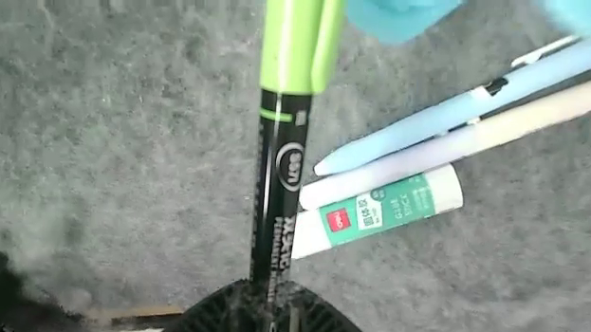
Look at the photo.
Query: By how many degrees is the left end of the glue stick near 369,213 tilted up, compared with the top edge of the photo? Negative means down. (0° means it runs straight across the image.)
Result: -18
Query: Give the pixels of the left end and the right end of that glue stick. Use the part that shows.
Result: 286,240 and 460,184
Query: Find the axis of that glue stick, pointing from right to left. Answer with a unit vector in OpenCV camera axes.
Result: (-0.92, 0.33, 0.19)
